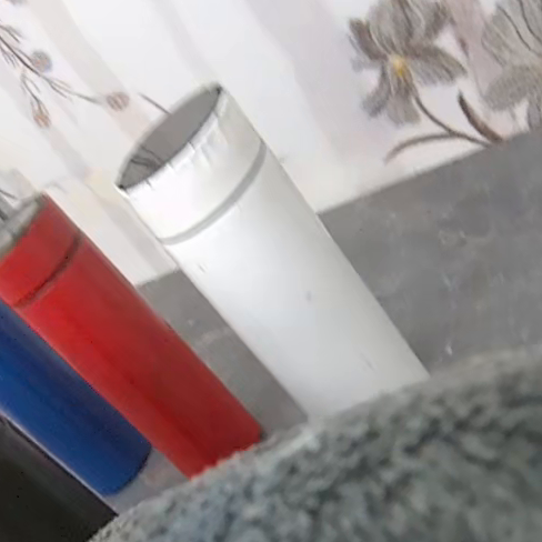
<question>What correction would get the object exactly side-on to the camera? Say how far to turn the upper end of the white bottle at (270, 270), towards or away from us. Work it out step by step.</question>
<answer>Ends: upper (152, 127); lower (386, 411)
Axis, lower to upper (right, down, forward): (-0.60, -0.68, -0.42)
Result: turn it away from us by 26 degrees</answer>
